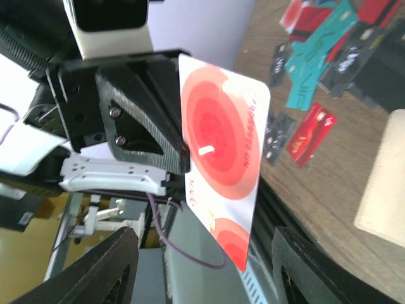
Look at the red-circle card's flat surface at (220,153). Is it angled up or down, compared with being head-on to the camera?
down

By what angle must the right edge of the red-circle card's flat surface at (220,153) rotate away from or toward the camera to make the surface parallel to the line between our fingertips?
turn it away from the camera by 57°

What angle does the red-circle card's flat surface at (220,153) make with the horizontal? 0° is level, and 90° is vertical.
29°

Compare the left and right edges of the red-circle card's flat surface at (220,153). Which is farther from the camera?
the left edge

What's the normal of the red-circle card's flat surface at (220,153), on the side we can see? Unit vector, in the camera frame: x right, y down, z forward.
x=-0.84, y=0.28, z=-0.46

